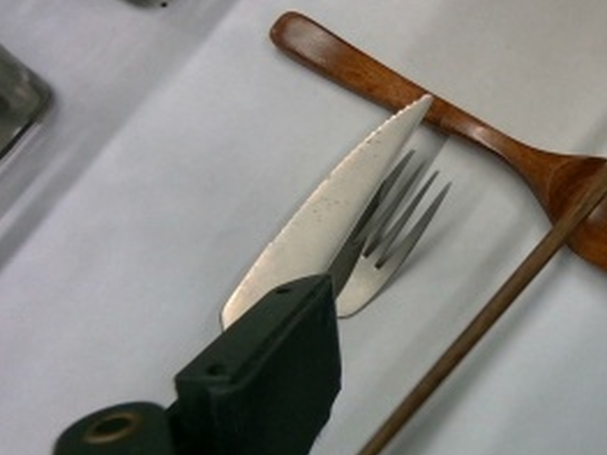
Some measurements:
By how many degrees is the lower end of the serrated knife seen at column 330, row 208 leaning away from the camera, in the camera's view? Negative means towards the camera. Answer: -3
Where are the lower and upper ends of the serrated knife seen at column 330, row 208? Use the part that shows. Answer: column 226, row 328 and column 429, row 96
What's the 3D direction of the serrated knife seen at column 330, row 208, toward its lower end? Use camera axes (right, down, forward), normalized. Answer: [-0.64, 0.77, 0.01]
